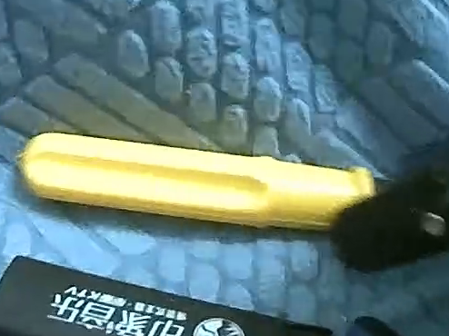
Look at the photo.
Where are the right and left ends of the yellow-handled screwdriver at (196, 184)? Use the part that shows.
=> (373, 207) and (18, 161)
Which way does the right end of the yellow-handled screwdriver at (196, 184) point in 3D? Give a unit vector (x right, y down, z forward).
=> (0.99, 0.13, 0.10)
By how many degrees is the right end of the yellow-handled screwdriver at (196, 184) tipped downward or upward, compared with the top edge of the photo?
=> 7 degrees downward.
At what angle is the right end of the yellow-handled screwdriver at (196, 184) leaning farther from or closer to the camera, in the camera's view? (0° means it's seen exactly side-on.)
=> 4 degrees farther from the camera.
